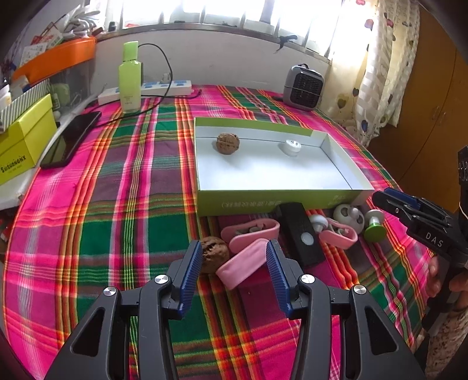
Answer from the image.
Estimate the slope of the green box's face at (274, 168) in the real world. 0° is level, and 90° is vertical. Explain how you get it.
Normal (right, down, forward): x=0.17, y=-0.67, z=-0.72
Up: x=0.17, y=-0.68, z=-0.72
Result: 1 deg
